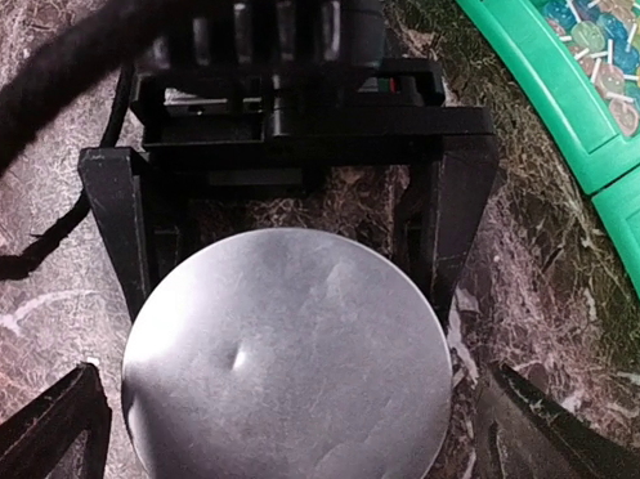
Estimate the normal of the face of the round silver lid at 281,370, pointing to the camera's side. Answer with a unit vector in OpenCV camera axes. x=0.08, y=-0.22, z=-0.97
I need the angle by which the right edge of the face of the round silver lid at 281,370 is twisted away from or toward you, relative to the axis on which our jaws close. 1 degree away from me.
